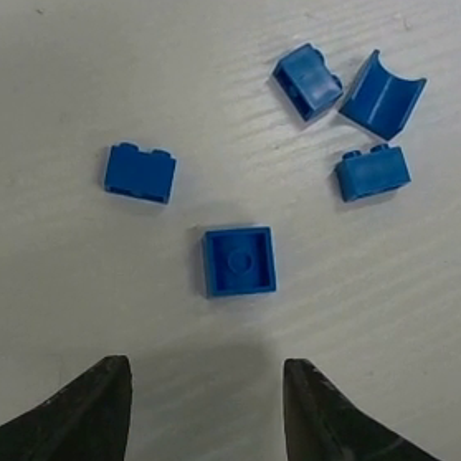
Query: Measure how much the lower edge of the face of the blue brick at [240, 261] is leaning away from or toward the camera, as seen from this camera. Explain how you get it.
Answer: Normal (right, down, forward): [0.14, -0.19, -0.97]
Result: 8 degrees toward the camera.
